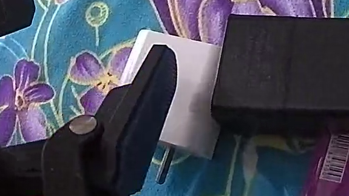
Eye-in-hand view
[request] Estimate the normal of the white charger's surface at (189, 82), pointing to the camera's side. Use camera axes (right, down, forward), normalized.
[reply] x=-0.33, y=-0.30, z=-0.90
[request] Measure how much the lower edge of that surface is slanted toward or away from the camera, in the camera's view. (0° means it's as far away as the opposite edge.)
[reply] 20° toward
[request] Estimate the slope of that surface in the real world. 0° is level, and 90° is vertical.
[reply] 2°
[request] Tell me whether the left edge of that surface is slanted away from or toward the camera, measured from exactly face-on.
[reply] Away
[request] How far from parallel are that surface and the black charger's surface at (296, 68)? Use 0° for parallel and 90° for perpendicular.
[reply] 2°
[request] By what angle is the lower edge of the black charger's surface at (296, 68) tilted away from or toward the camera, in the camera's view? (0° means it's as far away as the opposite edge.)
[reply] 23° toward
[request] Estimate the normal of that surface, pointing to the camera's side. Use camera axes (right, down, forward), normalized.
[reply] x=-0.32, y=-0.33, z=-0.89
